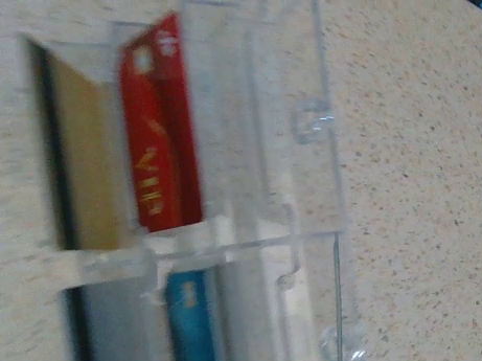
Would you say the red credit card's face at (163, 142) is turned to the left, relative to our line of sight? yes
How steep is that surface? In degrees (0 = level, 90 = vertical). 57°
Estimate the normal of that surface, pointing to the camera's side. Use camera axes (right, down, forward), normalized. (-0.68, -0.03, -0.74)
